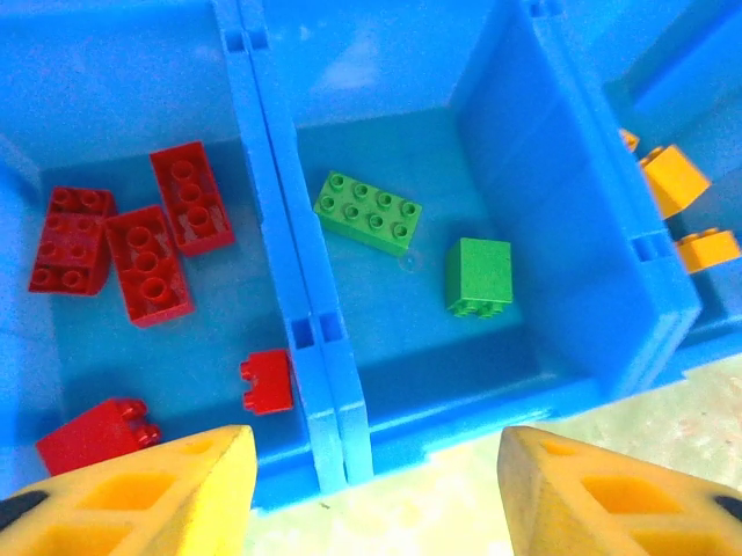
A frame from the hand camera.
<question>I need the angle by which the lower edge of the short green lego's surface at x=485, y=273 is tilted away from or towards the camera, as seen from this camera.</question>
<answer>17 degrees towards</answer>
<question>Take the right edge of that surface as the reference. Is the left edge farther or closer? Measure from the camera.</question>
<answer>closer</answer>
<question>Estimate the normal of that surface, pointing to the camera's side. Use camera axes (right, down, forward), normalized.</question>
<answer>(0.12, -0.27, -0.95)</answer>
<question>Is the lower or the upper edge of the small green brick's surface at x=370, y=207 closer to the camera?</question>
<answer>lower</answer>
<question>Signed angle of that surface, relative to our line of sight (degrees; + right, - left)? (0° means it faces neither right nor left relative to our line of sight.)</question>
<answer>9</answer>
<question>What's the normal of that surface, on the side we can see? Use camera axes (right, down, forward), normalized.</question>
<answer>(0.14, -0.28, -0.95)</answer>
